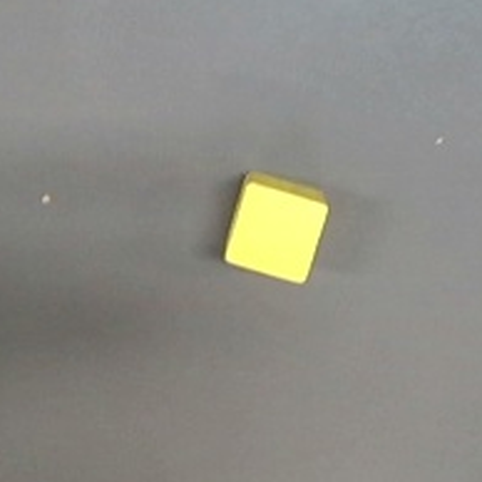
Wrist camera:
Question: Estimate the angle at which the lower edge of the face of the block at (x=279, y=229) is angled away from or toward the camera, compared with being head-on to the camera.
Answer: 8° away

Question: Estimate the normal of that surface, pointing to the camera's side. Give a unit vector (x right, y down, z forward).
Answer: [-0.15, 0.15, -0.98]

